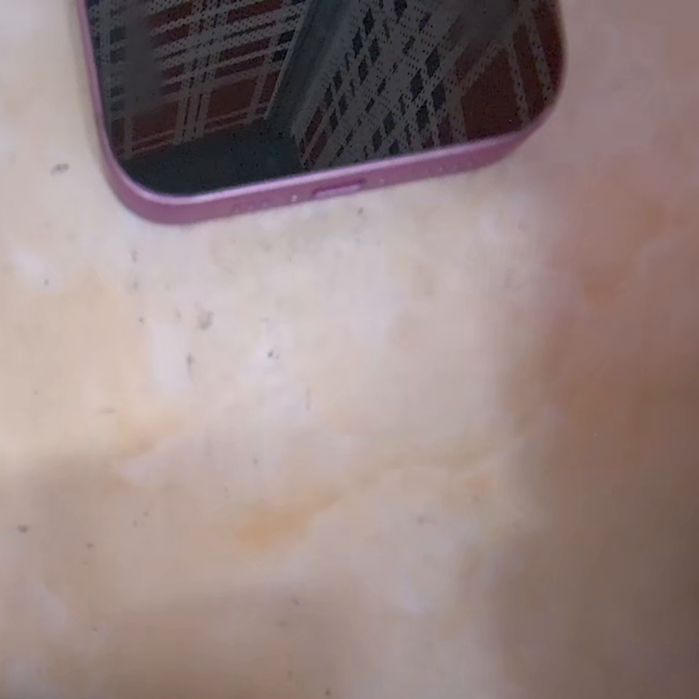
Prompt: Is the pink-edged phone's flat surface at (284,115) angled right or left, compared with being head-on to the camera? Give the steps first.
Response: Normal (right, down, forward): [0.32, -0.29, -0.90]
Result: Right.

